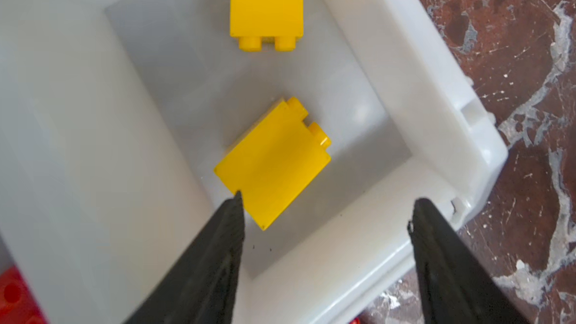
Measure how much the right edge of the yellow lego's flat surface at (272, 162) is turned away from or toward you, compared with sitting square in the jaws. Away from me by 8°
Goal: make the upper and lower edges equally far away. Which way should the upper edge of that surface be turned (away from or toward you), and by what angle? Turn it away from me by 13°
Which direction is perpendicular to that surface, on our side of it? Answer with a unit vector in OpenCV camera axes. (0.03, 0.22, -0.98)
